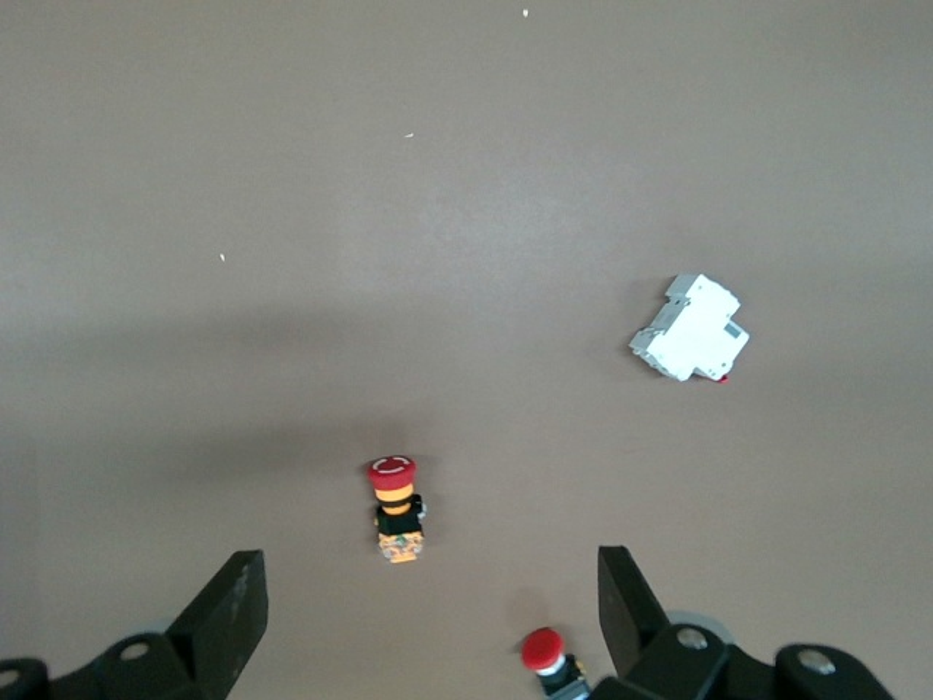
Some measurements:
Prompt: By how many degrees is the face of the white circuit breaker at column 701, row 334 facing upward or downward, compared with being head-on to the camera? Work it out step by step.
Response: Normal (right, down, forward): [0.12, 0.13, -0.98]
Result: 7 degrees down.

